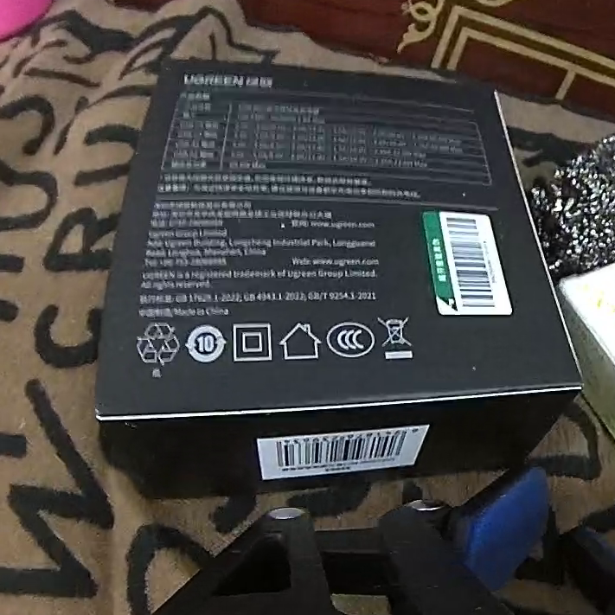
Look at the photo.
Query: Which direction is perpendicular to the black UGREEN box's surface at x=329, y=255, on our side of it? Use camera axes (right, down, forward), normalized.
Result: [0.07, -0.55, -0.83]
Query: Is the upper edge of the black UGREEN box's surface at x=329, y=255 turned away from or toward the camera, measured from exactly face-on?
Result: Away
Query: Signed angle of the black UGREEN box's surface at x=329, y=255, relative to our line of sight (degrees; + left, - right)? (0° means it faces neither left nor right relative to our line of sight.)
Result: -8
